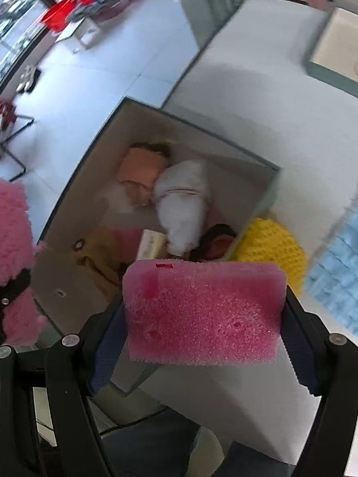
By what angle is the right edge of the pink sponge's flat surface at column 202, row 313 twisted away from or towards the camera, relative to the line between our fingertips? 5° towards
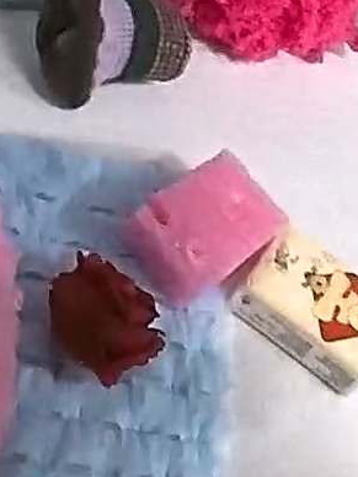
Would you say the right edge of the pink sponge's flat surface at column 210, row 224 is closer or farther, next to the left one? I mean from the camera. farther
